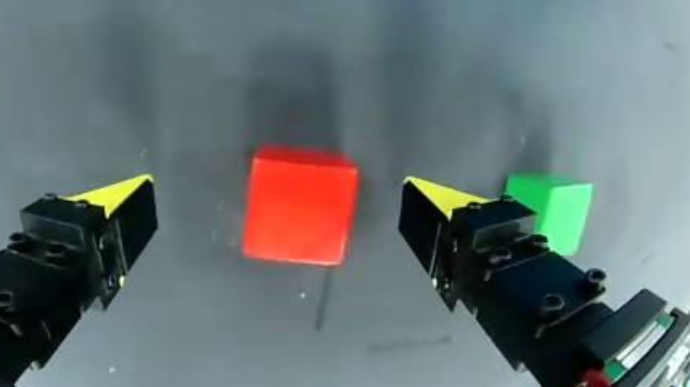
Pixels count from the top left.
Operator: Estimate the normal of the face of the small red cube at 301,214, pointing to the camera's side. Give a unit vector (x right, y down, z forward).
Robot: (0.17, 0.29, -0.94)
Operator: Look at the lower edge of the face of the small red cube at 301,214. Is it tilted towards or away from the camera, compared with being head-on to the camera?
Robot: away from the camera
